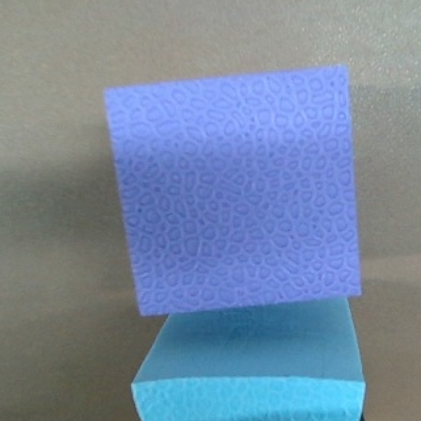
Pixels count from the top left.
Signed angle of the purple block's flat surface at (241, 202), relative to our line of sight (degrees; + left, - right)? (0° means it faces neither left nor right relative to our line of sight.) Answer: 7
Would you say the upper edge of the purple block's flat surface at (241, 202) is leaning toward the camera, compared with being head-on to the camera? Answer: yes
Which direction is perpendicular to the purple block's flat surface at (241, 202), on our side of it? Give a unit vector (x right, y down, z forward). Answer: x=-0.17, y=0.21, z=-0.96
